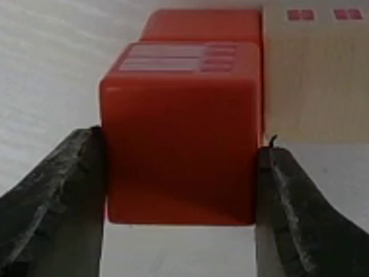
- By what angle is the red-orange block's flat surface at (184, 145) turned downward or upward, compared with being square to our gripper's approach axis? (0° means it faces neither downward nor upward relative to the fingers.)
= upward by 35 deg
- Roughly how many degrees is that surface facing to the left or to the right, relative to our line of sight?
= to the left by 5 deg
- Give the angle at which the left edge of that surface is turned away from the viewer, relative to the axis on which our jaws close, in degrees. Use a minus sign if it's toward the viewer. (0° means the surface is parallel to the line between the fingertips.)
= 2
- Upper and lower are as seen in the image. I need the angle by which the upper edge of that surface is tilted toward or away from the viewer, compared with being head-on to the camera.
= toward the viewer by 21 deg
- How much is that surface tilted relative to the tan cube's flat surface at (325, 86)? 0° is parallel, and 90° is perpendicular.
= 1 deg
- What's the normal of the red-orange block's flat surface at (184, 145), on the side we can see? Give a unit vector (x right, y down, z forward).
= [-0.08, 0.36, -0.93]
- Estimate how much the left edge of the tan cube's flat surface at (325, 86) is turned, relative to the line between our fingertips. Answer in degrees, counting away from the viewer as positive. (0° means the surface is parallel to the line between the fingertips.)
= 3
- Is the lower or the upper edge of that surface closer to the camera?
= the upper edge
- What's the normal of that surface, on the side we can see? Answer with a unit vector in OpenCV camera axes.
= [-0.09, 0.37, -0.93]
